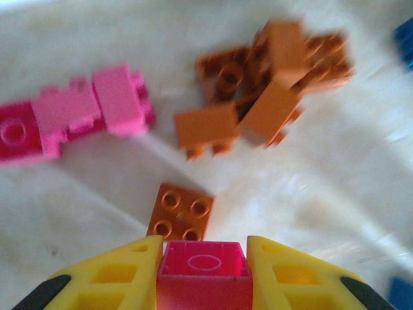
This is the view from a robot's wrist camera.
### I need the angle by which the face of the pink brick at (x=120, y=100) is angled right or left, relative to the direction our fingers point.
right by 3 deg

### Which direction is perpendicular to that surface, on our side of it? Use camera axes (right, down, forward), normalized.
x=0.05, y=-0.06, z=-1.00

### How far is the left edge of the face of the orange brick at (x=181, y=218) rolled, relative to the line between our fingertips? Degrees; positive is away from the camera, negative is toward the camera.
-3

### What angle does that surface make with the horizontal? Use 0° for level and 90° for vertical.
2 deg

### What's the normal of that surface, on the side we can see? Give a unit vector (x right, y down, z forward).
x=0.06, y=-0.09, z=-0.99

